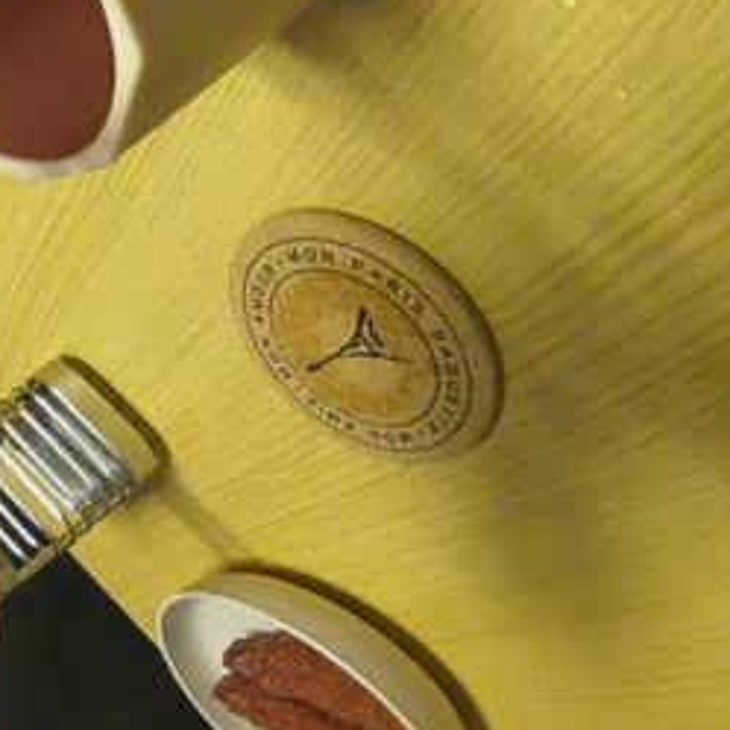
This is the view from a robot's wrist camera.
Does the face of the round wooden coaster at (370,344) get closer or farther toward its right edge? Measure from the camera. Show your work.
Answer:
Normal (right, down, forward): x=-0.56, y=0.57, z=-0.60
Result: Closer.
